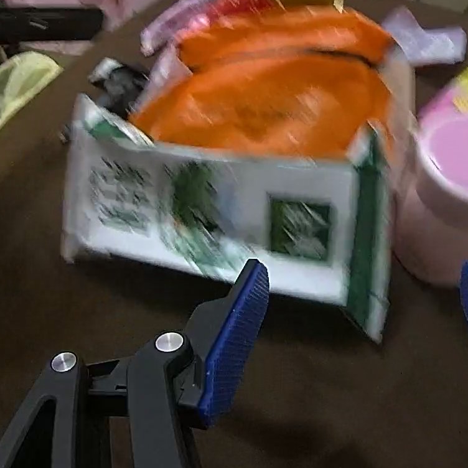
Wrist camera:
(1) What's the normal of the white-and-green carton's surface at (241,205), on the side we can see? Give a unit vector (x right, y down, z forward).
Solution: x=-0.36, y=0.27, z=-0.89
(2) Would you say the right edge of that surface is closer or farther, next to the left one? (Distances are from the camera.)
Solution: closer
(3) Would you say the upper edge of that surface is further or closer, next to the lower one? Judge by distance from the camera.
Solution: closer
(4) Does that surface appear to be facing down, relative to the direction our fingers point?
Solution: no
